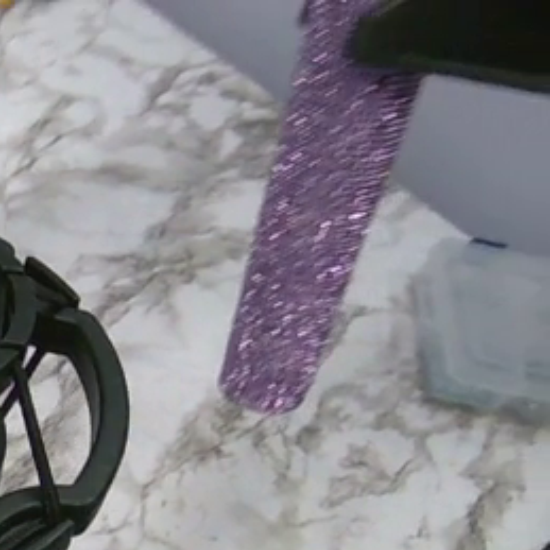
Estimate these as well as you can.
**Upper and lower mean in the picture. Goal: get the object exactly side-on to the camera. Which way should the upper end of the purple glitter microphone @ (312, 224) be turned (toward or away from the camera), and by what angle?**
Turn it away from the camera by 22 degrees.

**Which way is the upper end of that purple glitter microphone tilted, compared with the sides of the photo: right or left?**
Right.

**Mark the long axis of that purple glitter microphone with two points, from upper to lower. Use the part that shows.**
(375, 0) and (261, 412)

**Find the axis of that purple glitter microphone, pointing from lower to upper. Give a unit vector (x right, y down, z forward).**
x=0.17, y=-0.90, z=-0.41

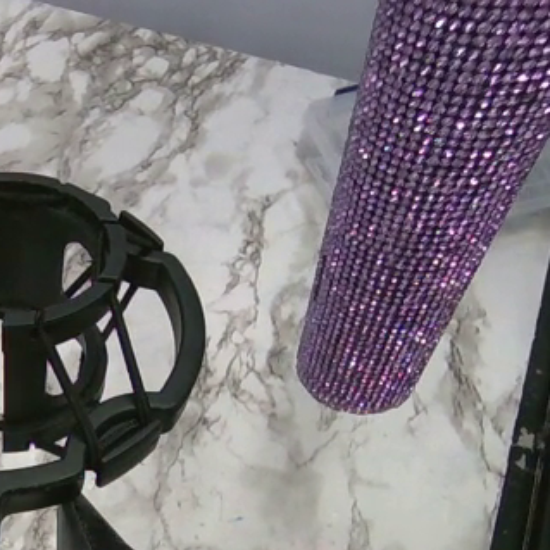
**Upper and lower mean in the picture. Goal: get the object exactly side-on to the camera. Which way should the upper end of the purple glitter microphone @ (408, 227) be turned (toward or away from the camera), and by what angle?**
Turn it away from the camera by 41 degrees.

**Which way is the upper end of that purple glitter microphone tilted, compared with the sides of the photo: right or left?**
Right.

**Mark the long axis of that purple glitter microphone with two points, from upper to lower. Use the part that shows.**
(493, 0) and (341, 409)

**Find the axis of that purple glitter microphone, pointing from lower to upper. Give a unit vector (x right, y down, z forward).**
x=0.10, y=-0.72, z=-0.68

